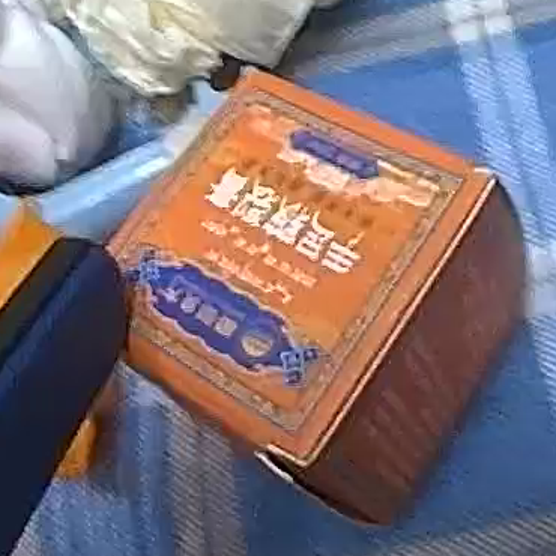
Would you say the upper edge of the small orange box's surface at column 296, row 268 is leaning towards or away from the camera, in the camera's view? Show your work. Normal (right, down, forward): x=-0.27, y=-0.40, z=-0.88
Result: away
